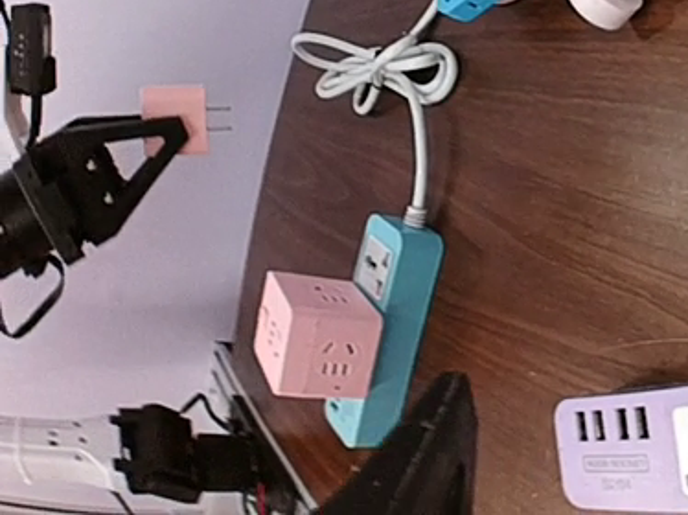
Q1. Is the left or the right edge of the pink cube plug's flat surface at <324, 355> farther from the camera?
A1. Right

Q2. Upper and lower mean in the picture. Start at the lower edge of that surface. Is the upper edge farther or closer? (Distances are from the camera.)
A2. Closer

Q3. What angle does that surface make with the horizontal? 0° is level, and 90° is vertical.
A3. 87°

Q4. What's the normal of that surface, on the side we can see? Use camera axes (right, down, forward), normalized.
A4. x=0.31, y=0.37, z=-0.87

